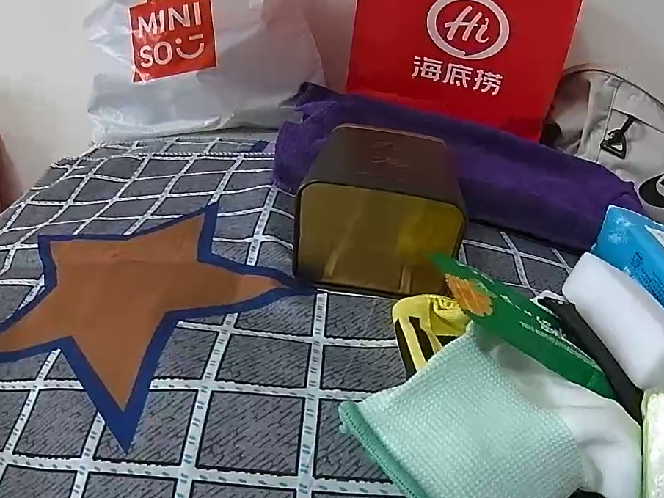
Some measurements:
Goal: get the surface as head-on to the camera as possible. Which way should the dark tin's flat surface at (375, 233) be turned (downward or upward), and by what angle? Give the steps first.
Normal (right, down, forward): (-0.12, 0.51, -0.85)
Result: turn it 29° upward
